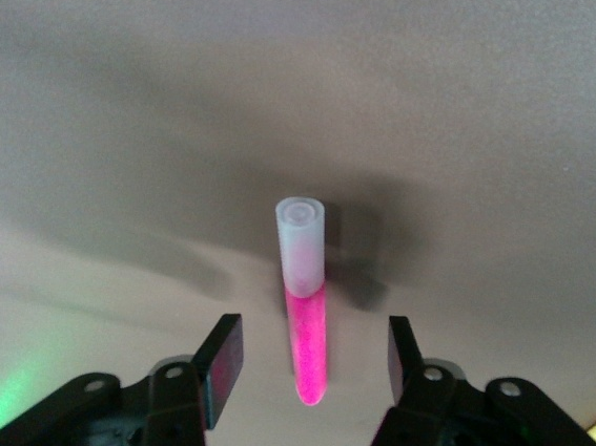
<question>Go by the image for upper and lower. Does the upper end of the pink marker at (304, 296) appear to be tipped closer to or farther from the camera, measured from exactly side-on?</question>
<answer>closer</answer>
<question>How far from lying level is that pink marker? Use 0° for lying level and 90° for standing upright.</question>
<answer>0 degrees</answer>
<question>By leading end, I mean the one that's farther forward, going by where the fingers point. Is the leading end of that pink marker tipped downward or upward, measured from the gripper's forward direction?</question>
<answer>down</answer>
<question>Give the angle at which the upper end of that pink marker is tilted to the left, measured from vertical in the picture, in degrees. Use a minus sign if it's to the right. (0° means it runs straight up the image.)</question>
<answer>4</answer>
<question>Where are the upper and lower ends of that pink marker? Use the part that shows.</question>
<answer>(297, 197) and (312, 405)</answer>
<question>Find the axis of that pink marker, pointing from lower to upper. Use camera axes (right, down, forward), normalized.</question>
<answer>[-0.05, -0.72, -0.69]</answer>
